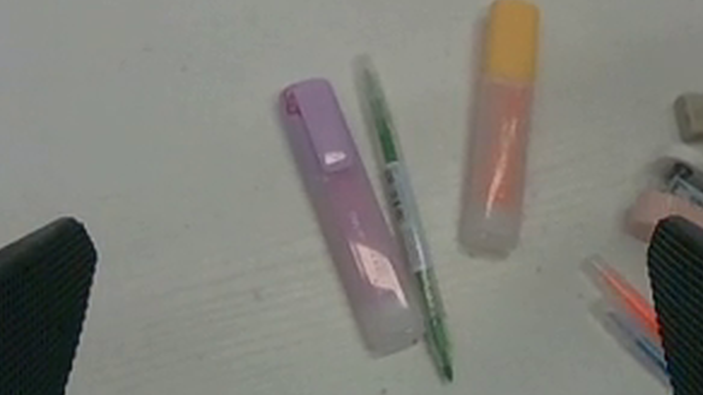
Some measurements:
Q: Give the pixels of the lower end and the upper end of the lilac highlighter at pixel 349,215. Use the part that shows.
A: 399,350 and 300,82
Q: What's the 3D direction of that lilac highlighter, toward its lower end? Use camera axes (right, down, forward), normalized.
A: [0.34, 0.92, -0.19]
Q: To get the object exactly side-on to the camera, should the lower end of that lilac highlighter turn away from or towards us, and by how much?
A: Turn it 10 deg away from us.
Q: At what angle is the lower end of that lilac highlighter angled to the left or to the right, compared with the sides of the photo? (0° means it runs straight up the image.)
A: 20 deg to the right.
